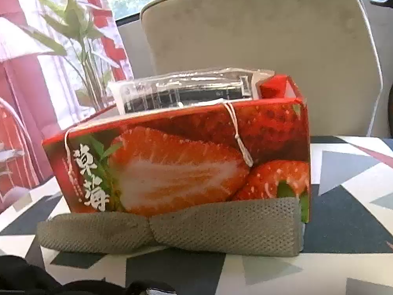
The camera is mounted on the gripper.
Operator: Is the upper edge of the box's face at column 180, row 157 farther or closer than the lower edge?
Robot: Closer
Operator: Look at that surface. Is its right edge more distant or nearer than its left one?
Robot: Nearer
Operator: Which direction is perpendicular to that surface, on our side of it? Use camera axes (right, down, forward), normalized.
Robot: x=-0.25, y=0.34, z=-0.91
